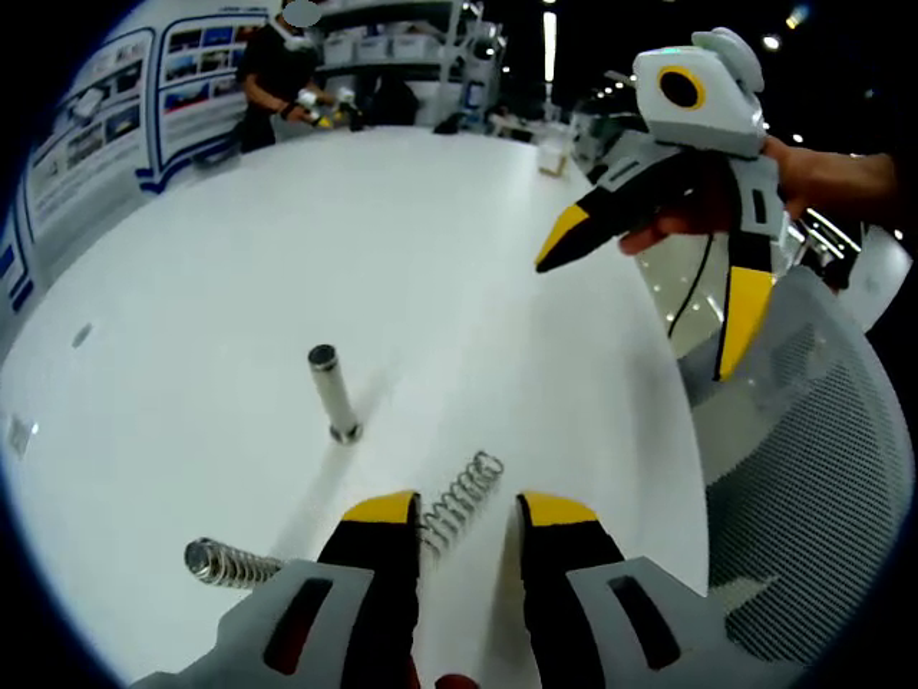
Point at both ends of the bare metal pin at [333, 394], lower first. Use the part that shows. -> [351, 441] and [317, 345]
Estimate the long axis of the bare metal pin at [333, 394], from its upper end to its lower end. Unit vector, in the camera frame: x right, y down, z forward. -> (-0.12, 0.69, 0.71)
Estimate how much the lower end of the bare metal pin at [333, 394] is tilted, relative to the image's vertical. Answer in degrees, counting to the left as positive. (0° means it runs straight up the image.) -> -19
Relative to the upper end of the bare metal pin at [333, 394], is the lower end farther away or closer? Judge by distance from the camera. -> farther away
